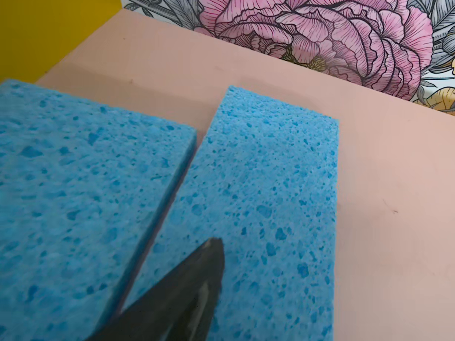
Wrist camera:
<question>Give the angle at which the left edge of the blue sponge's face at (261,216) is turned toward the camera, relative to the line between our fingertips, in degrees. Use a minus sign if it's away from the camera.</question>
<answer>23</answer>
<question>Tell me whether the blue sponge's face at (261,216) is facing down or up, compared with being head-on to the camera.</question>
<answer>up</answer>
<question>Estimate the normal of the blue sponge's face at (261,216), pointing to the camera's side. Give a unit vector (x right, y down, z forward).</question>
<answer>(0.04, -0.48, -0.88)</answer>
